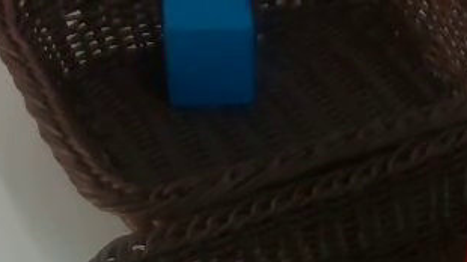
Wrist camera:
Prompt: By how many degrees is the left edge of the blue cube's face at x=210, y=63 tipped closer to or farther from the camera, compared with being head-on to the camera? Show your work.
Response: Normal (right, down, forward): [0.09, 0.59, -0.81]
Result: Closer by 5°

